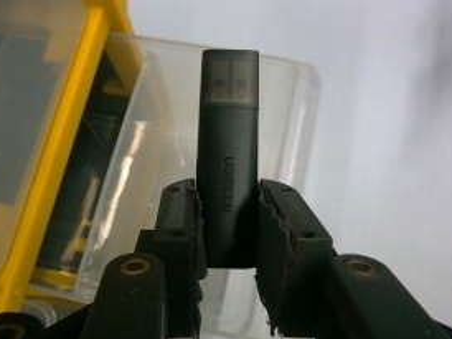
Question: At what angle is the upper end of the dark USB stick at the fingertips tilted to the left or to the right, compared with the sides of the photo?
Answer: To the right by 1 degree.

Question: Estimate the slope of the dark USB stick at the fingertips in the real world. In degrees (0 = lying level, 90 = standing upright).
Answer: 21 degrees.

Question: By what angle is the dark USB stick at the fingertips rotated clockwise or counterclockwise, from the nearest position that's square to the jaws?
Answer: Clockwise by 1 degree.

